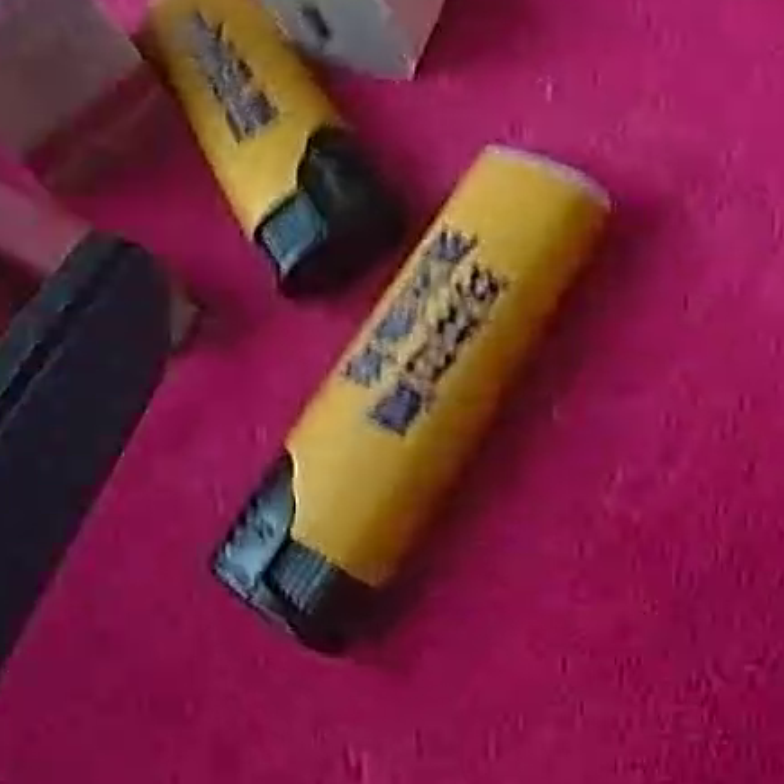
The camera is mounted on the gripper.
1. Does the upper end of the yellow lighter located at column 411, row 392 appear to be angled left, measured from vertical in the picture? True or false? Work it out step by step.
Ends: upper column 551, row 157; lower column 271, row 623
Result: False
